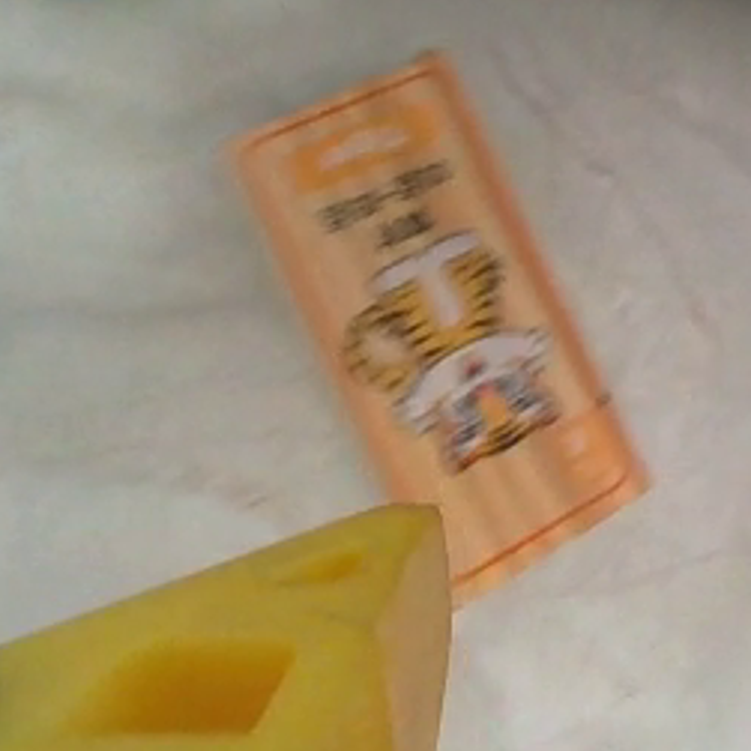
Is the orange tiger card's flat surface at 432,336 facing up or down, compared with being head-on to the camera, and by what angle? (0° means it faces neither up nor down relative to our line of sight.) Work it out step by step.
Normal (right, down, forward): x=0.16, y=0.00, z=-0.99
Result: Up by 2 degrees.
